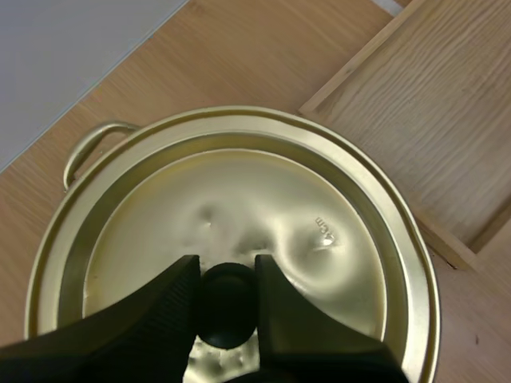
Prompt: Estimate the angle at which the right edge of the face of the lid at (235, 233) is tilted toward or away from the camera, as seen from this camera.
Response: Toward by 5°.

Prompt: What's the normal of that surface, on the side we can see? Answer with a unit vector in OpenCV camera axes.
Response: (-0.03, -0.08, -1.00)

